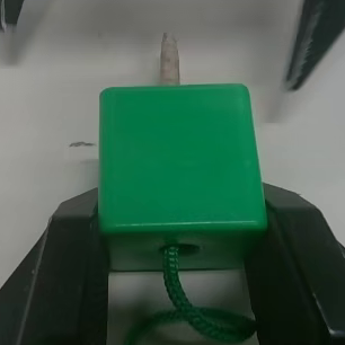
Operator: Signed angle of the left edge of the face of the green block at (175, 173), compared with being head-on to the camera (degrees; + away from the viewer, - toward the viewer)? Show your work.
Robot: Normal (right, down, forward): x=0.01, y=-0.42, z=-0.91
Result: -1
